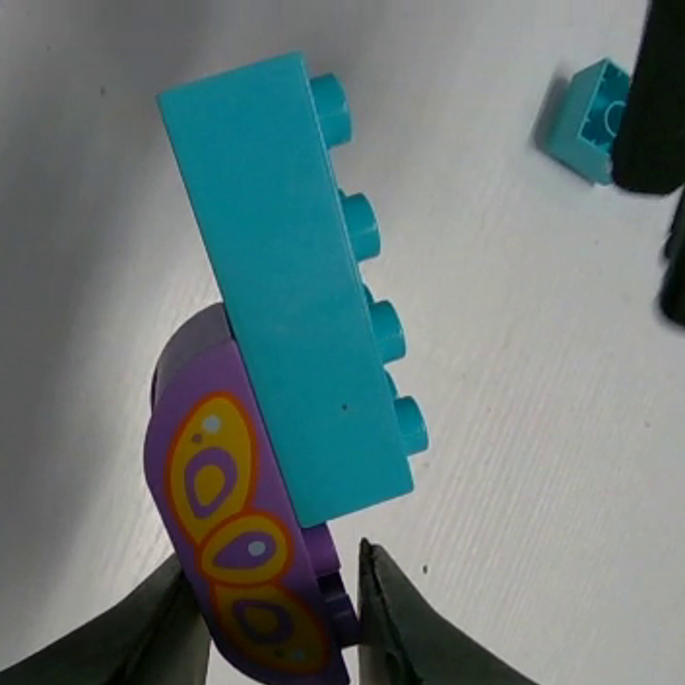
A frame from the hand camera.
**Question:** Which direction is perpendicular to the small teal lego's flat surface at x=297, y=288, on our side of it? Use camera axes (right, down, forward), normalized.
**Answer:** x=0.15, y=0.21, z=-0.97

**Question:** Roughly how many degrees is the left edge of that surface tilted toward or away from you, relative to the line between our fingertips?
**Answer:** toward by 7°

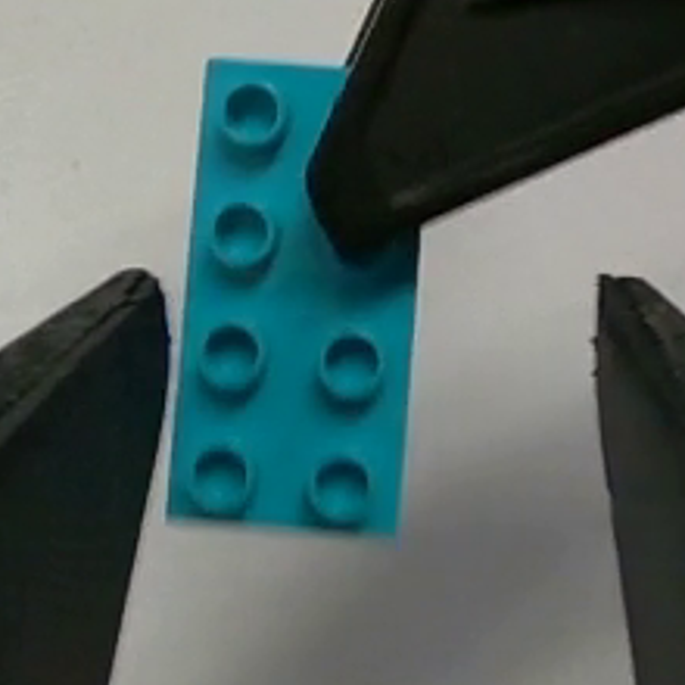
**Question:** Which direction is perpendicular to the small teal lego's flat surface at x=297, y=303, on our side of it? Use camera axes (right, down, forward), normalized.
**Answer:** x=0.02, y=0.02, z=-1.00

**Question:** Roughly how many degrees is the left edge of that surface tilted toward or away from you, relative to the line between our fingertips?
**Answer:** toward by 5°

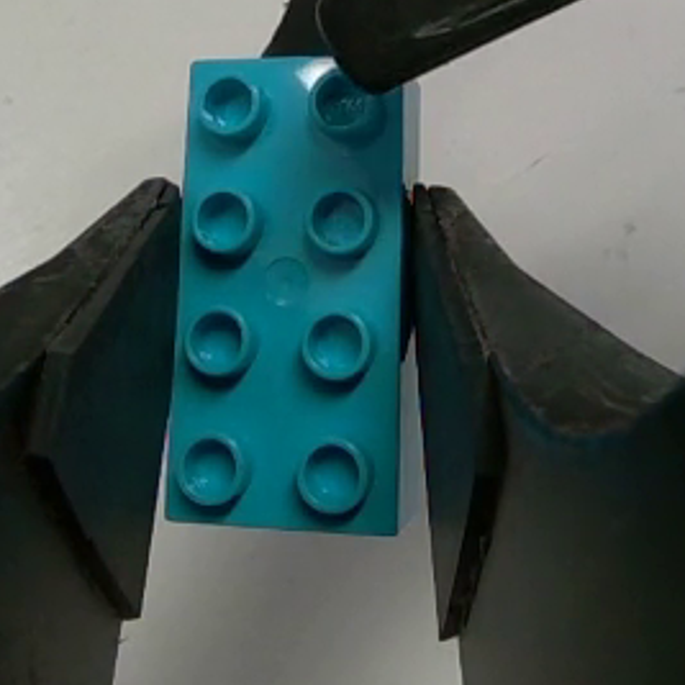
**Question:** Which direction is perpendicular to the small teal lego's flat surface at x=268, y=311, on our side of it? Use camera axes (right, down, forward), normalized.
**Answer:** x=-0.10, y=-0.01, z=-0.99

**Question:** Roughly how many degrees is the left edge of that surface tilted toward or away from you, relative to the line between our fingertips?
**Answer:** away by 6°

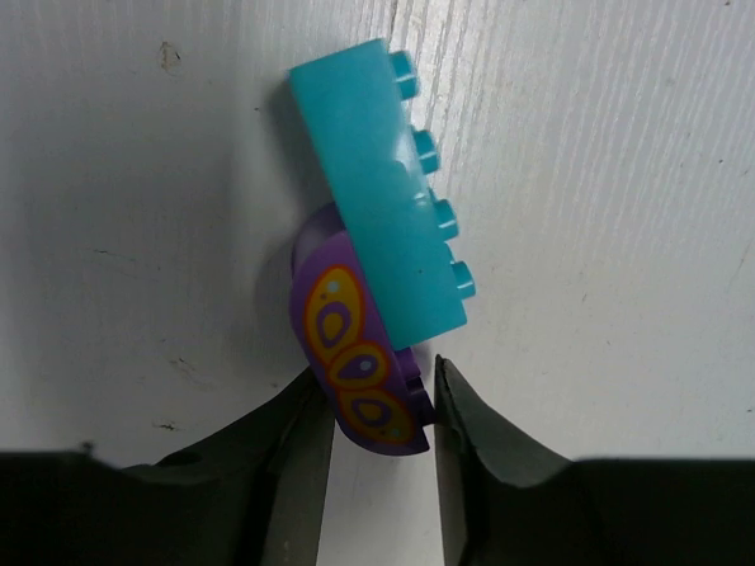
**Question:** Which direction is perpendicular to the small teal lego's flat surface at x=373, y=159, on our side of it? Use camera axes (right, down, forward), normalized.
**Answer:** x=0.09, y=0.21, z=-0.97

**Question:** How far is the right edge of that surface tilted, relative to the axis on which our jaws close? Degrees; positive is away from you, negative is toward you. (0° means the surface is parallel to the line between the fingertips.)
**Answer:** 9

